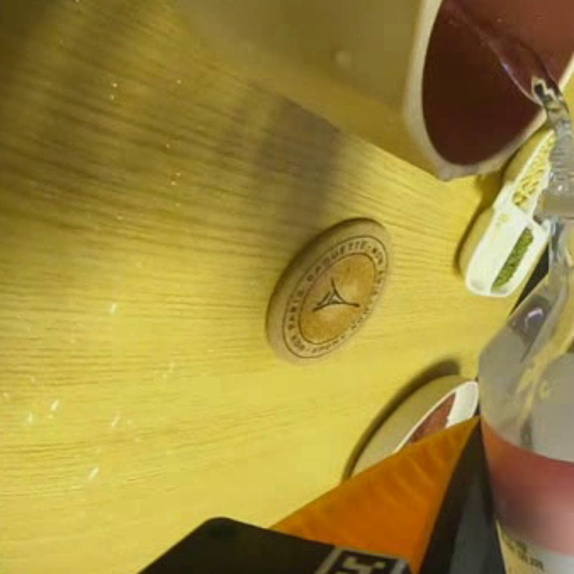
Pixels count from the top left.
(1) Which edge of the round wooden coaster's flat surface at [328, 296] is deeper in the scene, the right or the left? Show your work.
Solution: Normal (right, down, forward): (0.68, 0.39, -0.62)
Result: right
